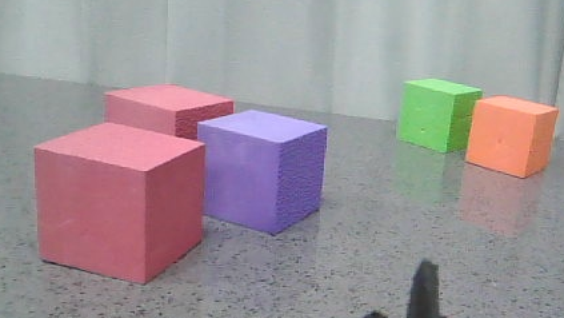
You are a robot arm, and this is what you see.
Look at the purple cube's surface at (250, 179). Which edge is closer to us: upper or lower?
upper
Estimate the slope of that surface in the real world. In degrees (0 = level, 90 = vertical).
90°
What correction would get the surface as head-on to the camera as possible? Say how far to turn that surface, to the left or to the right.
turn it right by 35°
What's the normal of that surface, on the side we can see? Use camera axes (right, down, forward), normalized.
[-0.52, 0.22, -0.83]
